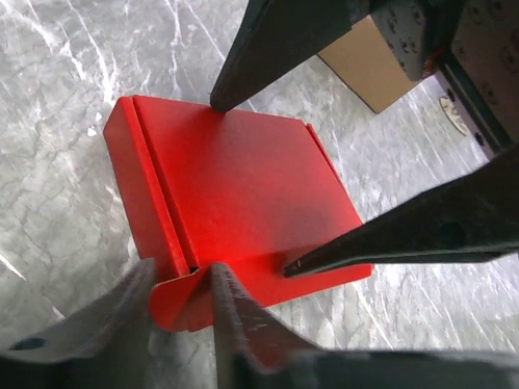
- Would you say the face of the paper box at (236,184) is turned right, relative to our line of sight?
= Yes
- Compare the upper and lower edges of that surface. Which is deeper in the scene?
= The upper edge
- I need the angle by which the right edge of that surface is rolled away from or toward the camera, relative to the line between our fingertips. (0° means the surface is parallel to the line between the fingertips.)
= Away from the camera by 31°
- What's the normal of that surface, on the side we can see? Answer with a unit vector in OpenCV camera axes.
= x=0.61, y=-0.54, z=-0.58
